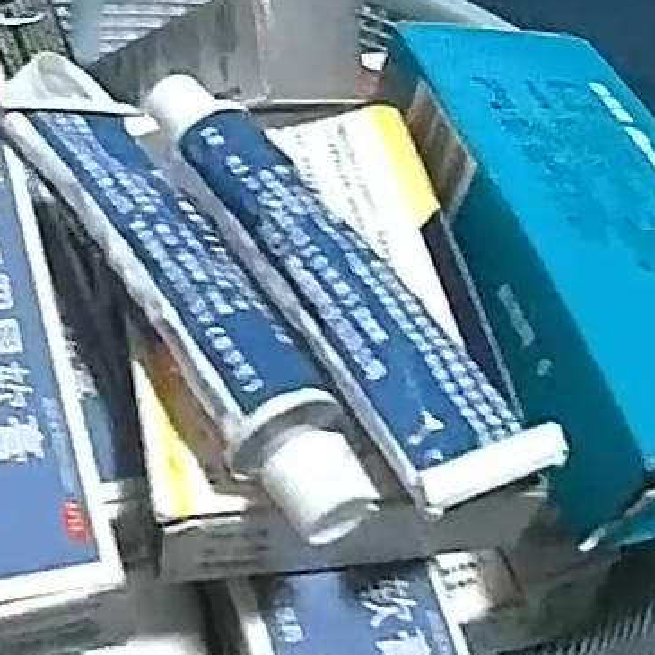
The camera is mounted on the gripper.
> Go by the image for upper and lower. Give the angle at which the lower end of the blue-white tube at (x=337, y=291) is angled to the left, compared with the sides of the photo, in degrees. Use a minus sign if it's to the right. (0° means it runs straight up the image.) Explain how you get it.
Ends: lower (x=502, y=510); upper (x=163, y=79)
Result: -38
